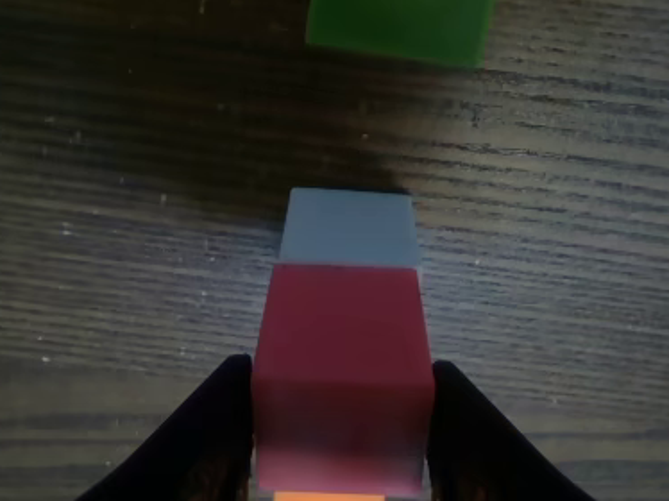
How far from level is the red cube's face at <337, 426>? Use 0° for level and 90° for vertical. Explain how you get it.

Normal (right, down, forward): (-0.04, 0.40, -0.92)
Up: (-0.02, 0.56, -0.83)
Result: 11 degrees.

